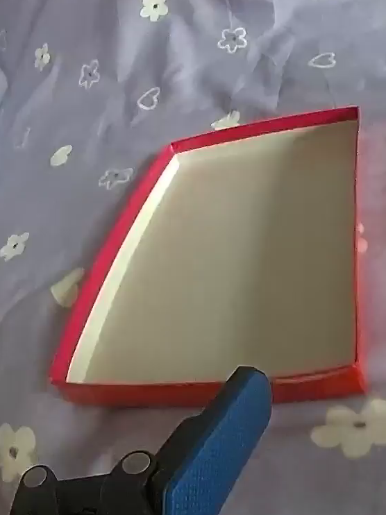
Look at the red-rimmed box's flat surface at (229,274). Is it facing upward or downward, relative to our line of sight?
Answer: Up
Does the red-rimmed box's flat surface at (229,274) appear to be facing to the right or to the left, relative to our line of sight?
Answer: Left
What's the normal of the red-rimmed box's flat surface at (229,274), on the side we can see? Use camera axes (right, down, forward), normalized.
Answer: [-0.39, -0.72, -0.57]
